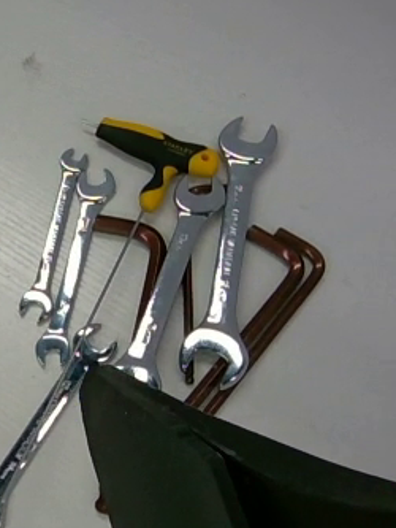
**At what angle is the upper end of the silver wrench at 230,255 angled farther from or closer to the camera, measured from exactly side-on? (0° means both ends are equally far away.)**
Farther by 24 deg

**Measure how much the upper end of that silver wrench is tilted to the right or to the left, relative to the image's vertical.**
Right by 9 deg

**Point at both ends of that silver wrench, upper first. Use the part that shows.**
251,118 and 210,387

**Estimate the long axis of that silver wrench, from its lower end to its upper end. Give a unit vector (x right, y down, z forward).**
[0.13, -0.92, 0.37]

